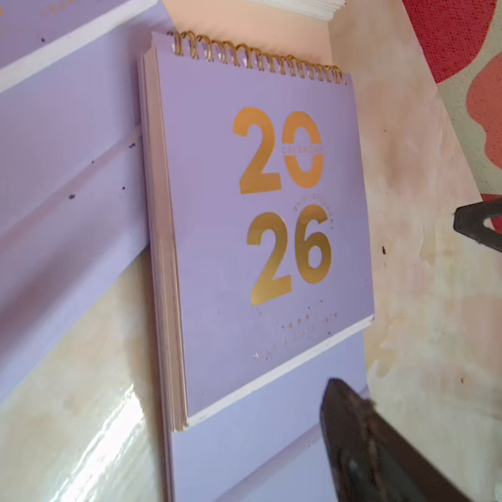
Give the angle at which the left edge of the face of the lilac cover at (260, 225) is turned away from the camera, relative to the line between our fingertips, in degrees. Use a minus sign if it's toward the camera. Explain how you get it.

Normal (right, down, forward): [0.77, 0.03, -0.64]
Line between the fingertips: [0.96, -0.03, 0.27]
Result: -34

